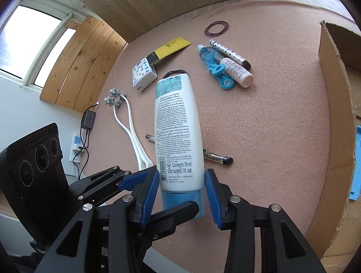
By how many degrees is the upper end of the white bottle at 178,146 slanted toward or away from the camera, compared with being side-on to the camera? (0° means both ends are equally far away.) away by 5 degrees
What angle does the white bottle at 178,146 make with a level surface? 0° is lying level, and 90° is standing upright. 10 degrees
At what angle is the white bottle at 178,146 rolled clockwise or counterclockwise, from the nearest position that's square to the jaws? counterclockwise by 5 degrees
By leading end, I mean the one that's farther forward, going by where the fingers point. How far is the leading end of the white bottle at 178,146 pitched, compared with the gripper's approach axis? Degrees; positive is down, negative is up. -67
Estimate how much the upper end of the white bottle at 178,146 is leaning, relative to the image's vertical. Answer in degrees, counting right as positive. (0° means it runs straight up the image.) -4
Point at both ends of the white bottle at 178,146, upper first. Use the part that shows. 173,74 and 184,219
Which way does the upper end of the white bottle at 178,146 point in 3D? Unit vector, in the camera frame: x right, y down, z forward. [-0.08, -0.99, 0.14]
